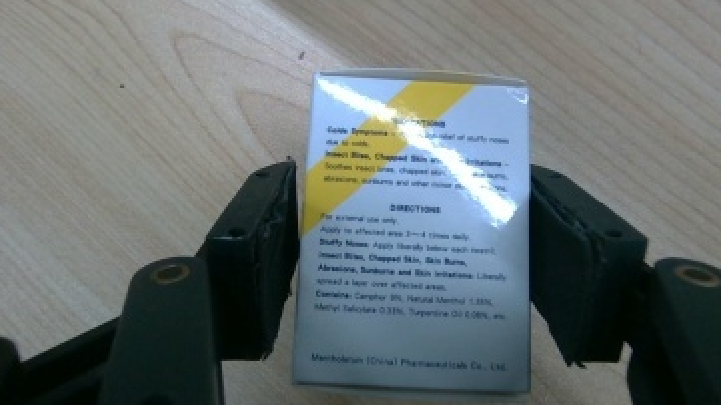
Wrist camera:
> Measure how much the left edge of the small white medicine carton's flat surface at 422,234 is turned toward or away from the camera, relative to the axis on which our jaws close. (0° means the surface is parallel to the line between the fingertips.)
0°
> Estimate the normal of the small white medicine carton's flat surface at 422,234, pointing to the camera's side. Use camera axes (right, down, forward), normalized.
(-0.01, -0.06, -1.00)
